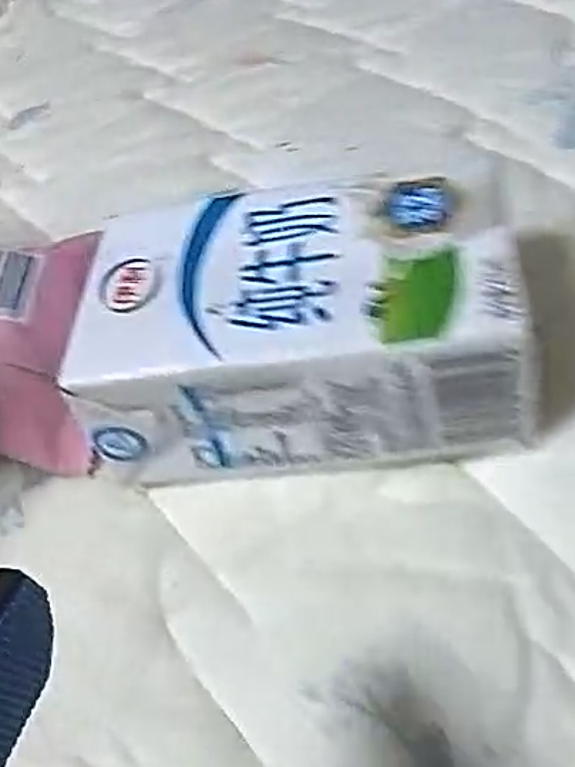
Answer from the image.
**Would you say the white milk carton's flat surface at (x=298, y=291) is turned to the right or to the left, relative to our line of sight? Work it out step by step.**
Normal (right, down, forward): x=-0.24, y=-0.64, z=-0.72
Result: To the left

